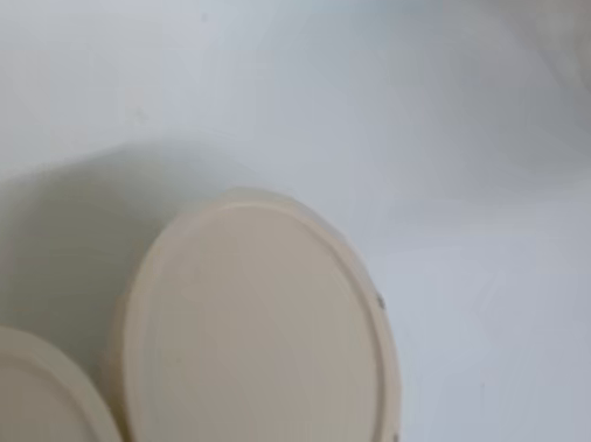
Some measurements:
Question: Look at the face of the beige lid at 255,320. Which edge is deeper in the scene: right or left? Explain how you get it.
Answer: Normal (right, down, forward): x=0.34, y=-0.40, z=-0.85
Result: The right edge

